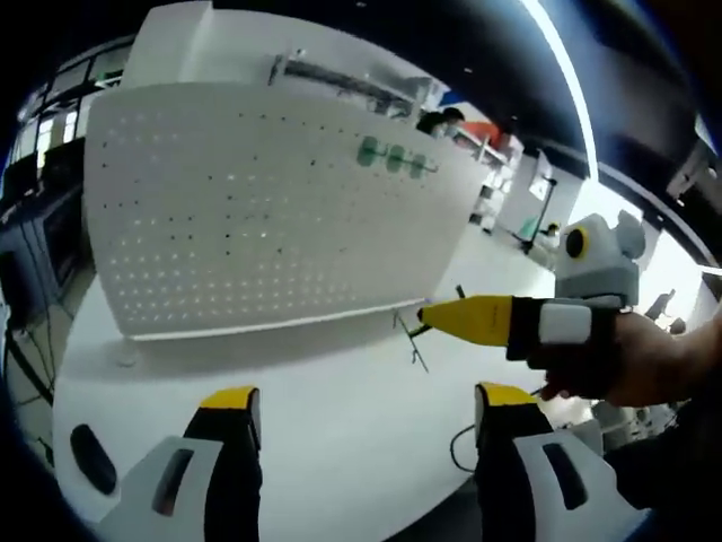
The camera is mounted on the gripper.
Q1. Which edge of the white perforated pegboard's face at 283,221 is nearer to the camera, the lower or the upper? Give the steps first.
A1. Normal (right, down, forward): (0.49, 0.54, -0.69)
Result: The upper edge.

